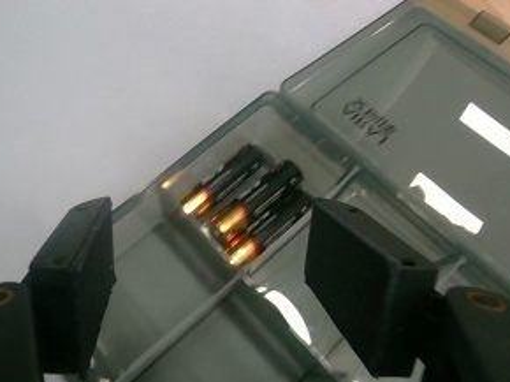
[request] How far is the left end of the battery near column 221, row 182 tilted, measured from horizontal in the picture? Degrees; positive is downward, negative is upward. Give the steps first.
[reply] Ends: left column 184, row 212; right column 259, row 151
Result: 39
